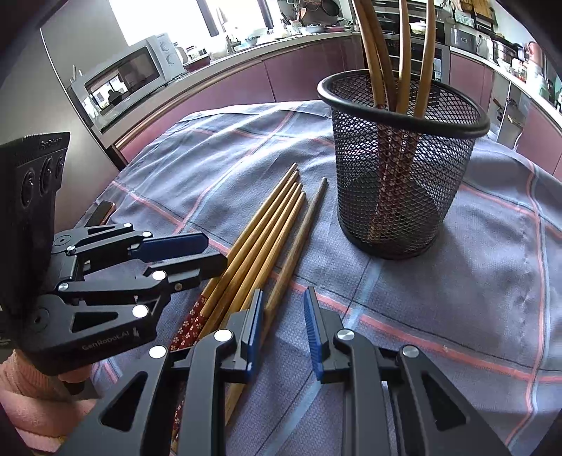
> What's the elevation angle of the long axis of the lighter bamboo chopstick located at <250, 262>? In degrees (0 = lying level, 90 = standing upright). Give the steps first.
Ends: upper <303, 185>; lower <198, 340>
Axis, lower to upper (right, down, forward): [0.50, -0.74, 0.45]
Up: [-0.22, -0.58, -0.78]
Result: 2 deg
